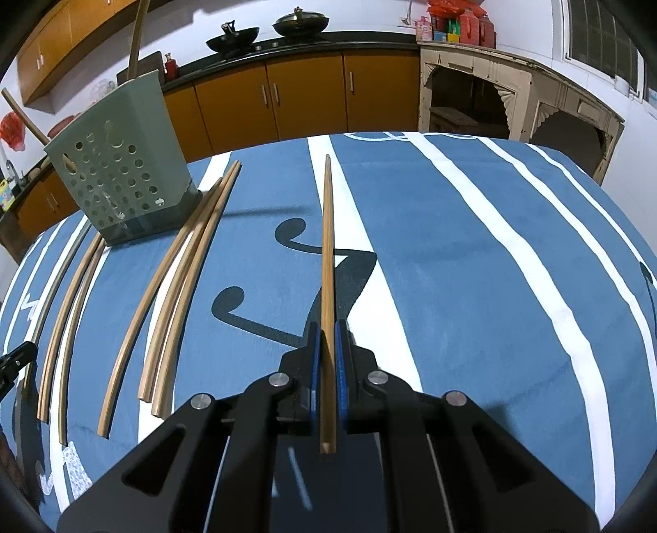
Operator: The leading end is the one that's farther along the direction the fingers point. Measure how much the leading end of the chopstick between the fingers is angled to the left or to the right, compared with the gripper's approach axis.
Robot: 0 deg
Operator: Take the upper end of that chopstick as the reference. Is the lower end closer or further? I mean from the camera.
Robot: closer
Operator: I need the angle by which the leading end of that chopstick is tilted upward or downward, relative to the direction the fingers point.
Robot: upward by 33 deg
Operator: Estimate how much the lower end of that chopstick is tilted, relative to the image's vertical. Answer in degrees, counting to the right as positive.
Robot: 0
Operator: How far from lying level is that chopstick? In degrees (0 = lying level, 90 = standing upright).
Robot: 2 deg
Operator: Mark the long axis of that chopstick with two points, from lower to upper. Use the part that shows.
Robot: (328, 454) and (328, 154)
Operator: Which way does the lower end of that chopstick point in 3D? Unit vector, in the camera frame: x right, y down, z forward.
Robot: (0.00, 0.74, -0.68)
